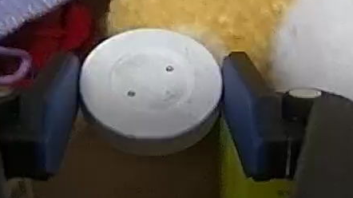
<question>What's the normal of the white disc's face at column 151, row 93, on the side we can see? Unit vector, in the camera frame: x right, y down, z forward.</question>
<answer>(0.01, -0.49, -0.87)</answer>
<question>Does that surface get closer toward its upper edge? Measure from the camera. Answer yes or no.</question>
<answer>no</answer>
